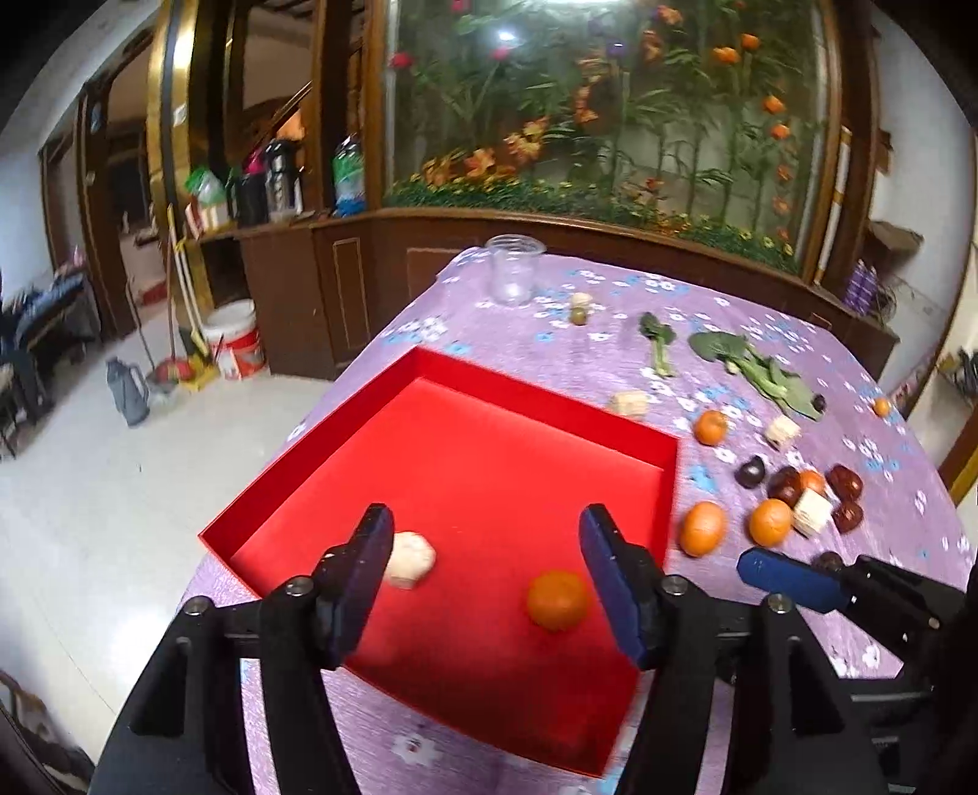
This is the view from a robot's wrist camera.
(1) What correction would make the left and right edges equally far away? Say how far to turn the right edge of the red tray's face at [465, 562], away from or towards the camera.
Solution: turn it towards the camera by 3 degrees
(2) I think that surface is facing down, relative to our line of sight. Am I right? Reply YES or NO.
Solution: NO
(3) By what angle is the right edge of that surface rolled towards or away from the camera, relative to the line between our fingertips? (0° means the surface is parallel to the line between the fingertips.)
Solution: away from the camera by 5 degrees
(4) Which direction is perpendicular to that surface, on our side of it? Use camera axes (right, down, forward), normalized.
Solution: (0.10, -0.78, -0.62)
